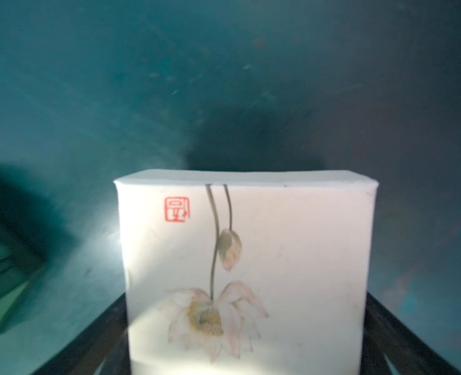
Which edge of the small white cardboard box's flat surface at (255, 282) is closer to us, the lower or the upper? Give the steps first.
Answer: Normal (right, down, forward): [-0.04, 0.13, -0.99]
Result: upper
